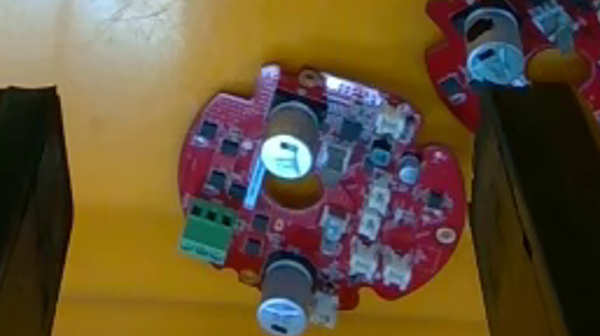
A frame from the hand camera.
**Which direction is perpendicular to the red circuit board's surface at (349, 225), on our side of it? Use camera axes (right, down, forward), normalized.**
[-0.16, 0.67, -0.72]

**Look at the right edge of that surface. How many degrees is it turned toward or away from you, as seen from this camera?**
Toward me by 10 deg

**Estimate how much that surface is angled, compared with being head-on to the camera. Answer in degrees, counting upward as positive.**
-46

